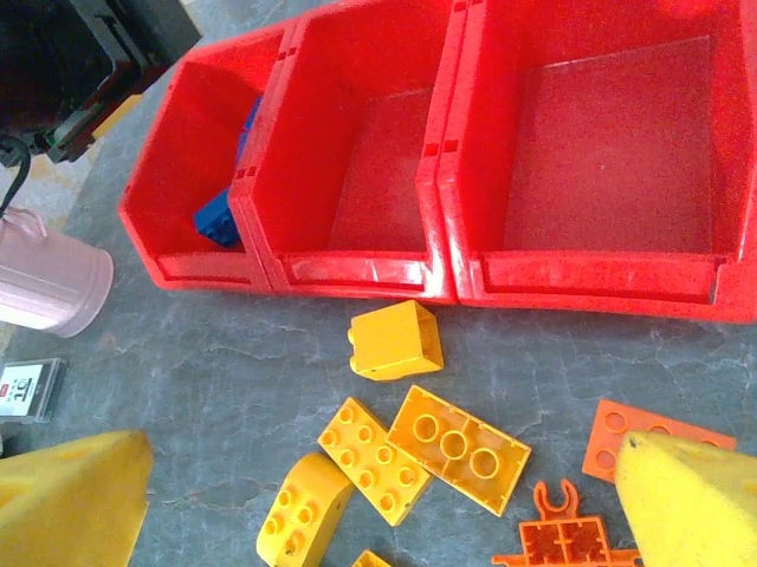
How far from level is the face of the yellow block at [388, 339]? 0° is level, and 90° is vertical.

1 deg

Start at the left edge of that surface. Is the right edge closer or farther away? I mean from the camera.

closer

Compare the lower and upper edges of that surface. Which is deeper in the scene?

upper

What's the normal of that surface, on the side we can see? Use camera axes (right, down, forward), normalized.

(-0.47, -0.33, -0.82)

